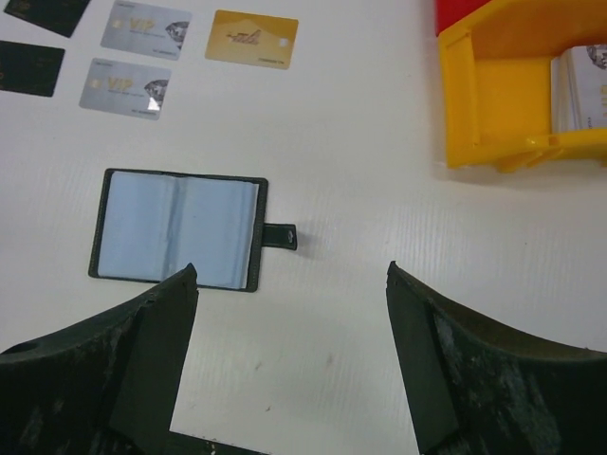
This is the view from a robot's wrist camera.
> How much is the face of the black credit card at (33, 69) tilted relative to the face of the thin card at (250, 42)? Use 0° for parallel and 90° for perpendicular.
0°
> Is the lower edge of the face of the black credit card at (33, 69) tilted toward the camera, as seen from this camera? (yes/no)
yes
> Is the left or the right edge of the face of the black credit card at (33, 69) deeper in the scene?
left
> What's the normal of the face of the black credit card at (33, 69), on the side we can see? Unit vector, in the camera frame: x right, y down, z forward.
[-0.08, -0.14, -0.99]
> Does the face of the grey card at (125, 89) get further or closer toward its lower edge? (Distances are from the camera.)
closer
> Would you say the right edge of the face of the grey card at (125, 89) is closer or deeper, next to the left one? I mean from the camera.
closer
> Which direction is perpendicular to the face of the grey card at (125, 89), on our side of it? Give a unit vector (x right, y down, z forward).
[-0.08, -0.14, -0.99]
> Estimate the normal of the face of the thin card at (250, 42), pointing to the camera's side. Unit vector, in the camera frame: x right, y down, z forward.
[-0.08, -0.14, -0.99]
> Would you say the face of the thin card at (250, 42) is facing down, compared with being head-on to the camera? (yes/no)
no
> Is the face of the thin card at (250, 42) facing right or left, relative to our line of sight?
left
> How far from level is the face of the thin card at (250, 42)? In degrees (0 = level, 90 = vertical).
0°
